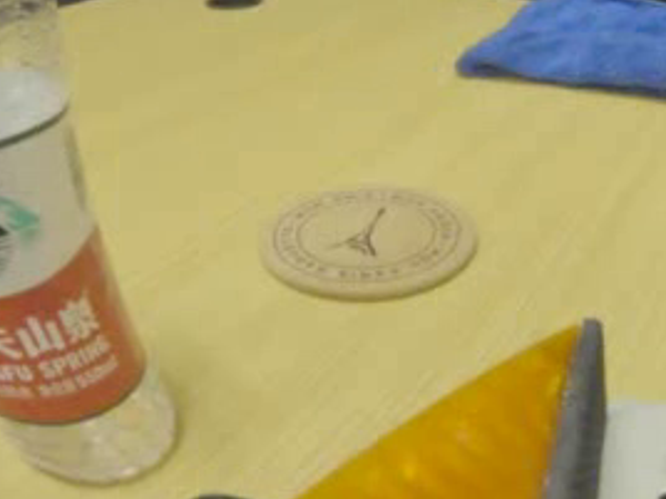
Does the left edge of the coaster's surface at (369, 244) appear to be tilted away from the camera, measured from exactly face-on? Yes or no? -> Yes
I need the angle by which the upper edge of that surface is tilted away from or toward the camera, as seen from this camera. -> Away from the camera by 57°
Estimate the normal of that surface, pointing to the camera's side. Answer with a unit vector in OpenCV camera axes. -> x=-0.10, y=-0.83, z=-0.55
